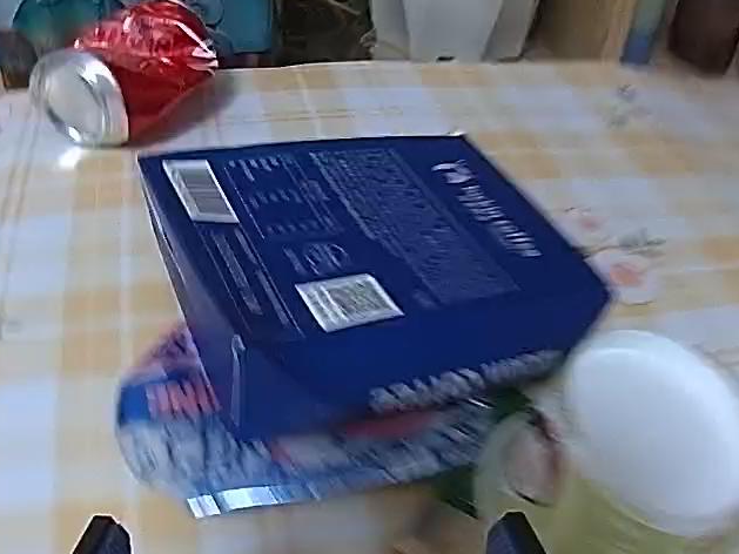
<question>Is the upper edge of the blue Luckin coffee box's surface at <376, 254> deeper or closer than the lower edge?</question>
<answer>deeper</answer>
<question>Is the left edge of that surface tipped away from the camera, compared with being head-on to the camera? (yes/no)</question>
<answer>no</answer>
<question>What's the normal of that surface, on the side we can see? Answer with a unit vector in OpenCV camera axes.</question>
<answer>(0.22, -0.74, -0.63)</answer>
